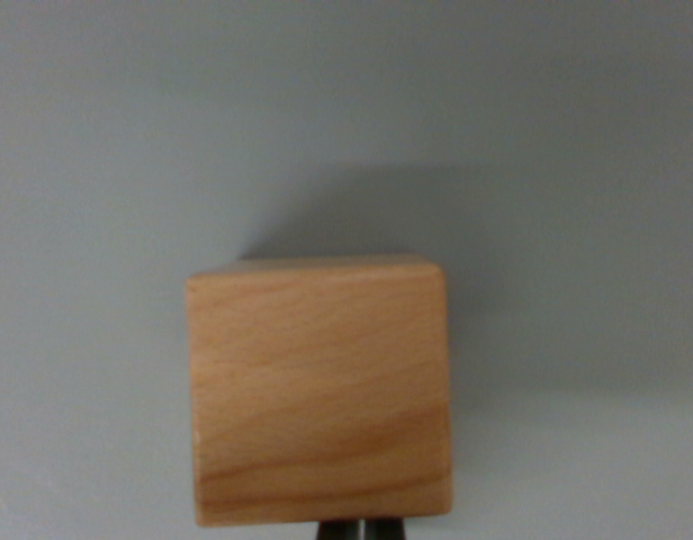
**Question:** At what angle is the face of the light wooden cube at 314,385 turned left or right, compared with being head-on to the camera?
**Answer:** left by 3°

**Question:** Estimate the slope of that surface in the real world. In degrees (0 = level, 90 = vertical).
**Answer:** 3°

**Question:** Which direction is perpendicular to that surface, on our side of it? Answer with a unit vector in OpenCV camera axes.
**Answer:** (-0.01, 0.04, -1.00)

